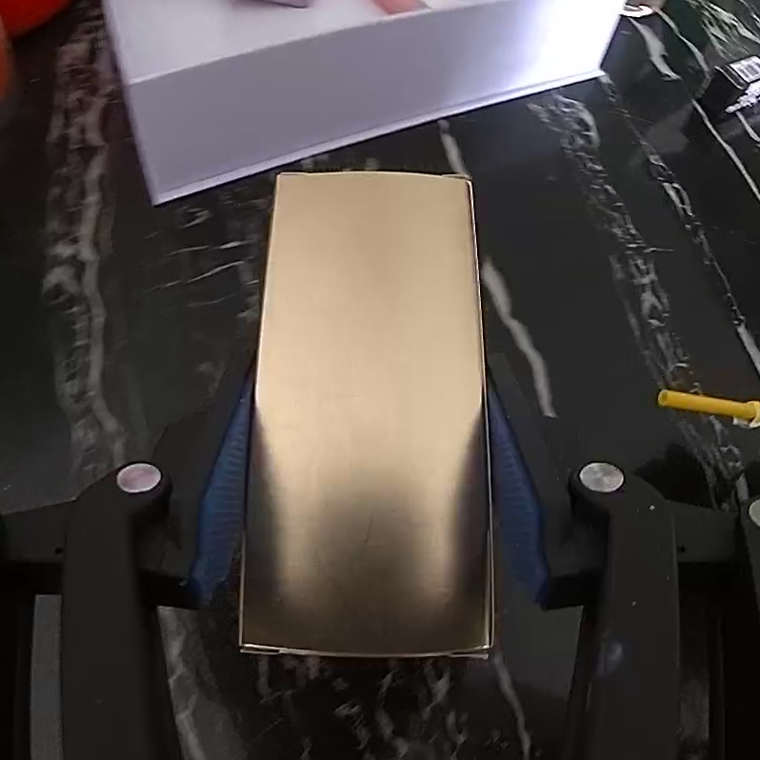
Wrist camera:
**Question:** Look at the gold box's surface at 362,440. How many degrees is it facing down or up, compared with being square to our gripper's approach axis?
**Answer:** Up by 44°.

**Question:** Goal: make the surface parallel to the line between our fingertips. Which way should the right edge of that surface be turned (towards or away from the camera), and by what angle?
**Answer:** 0°.

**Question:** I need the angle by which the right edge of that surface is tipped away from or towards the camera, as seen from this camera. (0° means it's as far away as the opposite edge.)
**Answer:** 0°.

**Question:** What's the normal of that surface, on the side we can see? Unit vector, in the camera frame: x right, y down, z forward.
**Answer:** x=0.03, y=-0.22, z=-0.98

